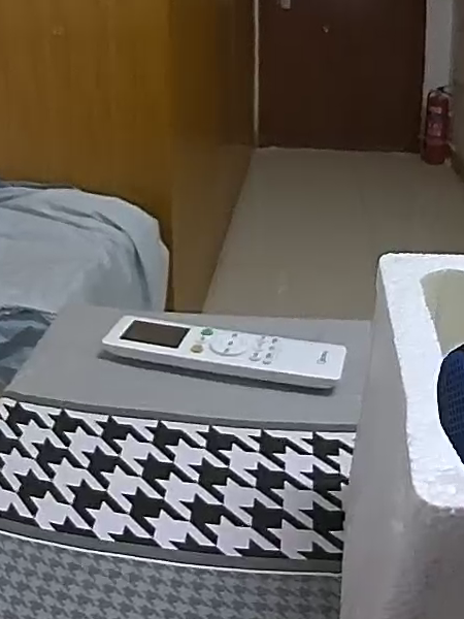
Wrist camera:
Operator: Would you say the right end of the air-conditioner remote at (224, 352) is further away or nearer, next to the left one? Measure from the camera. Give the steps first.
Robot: Ends: right (344, 370); left (104, 328)
Axis, left to right (right, down, forward): x=0.97, y=0.16, z=-0.20
Result: nearer
